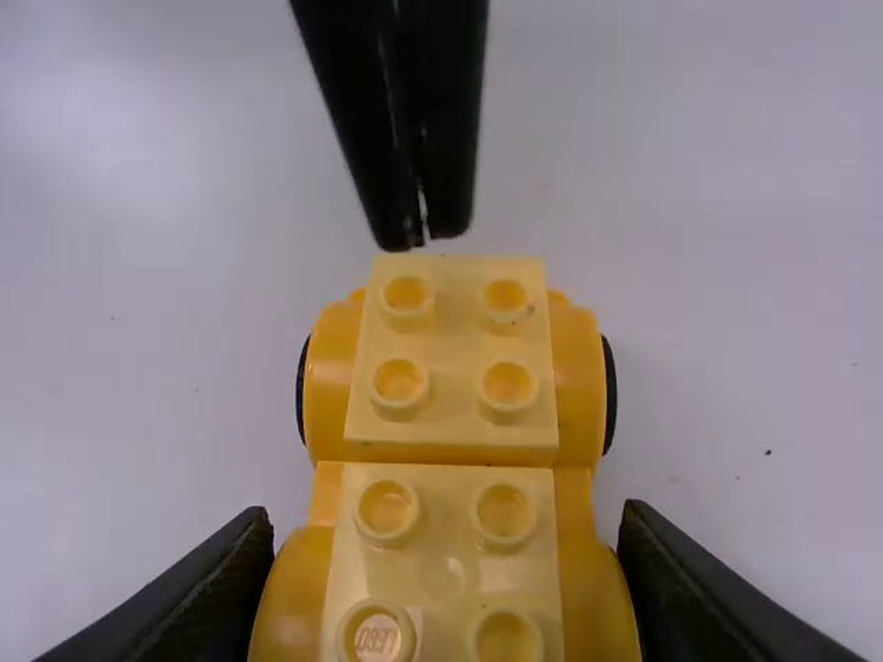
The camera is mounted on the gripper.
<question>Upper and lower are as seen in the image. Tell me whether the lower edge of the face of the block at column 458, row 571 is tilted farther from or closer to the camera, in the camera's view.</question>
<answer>Closer.</answer>
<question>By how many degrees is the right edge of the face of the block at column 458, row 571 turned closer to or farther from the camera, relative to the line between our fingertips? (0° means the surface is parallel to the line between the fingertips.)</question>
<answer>Closer by 1 degree.</answer>
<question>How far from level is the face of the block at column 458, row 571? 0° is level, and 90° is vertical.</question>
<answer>1 degree.</answer>
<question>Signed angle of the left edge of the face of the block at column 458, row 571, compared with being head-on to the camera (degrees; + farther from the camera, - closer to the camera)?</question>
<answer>1</answer>
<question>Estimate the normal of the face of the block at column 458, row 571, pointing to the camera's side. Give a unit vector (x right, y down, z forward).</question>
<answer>(-0.04, -0.55, -0.83)</answer>
